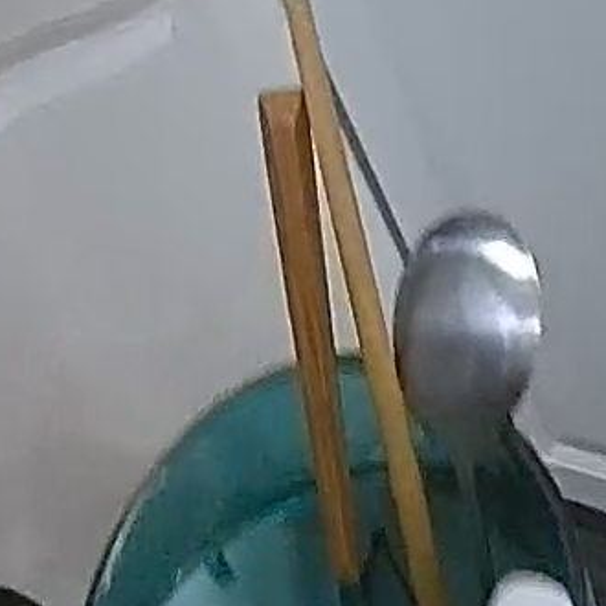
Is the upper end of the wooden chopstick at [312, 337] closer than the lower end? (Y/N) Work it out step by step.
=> Ends: upper [282, 88]; lower [347, 585]
Axis, lower to upper (right, down, forward): x=-0.13, y=-0.96, z=-0.24
Result: Y
